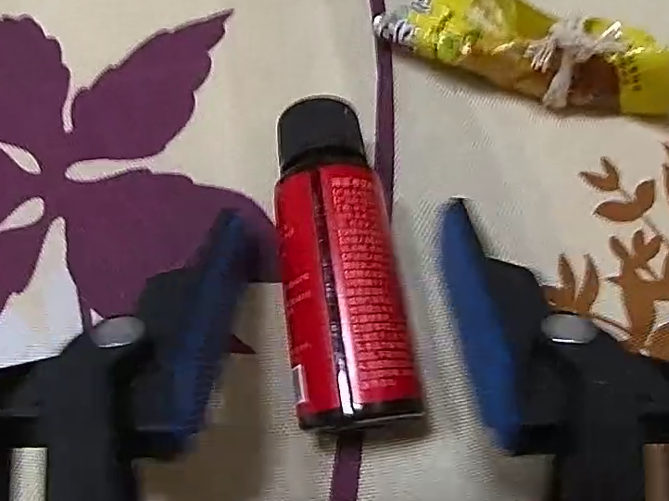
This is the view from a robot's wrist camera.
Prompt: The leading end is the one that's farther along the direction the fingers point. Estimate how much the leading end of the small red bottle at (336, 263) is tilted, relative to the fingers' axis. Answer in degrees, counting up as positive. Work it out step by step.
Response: Ends: upper (309, 97); lower (366, 426)
Axis, lower to upper (right, down, forward): (-0.15, -0.90, 0.41)
Fingers: (0.00, -0.54, 0.84)
Result: 33

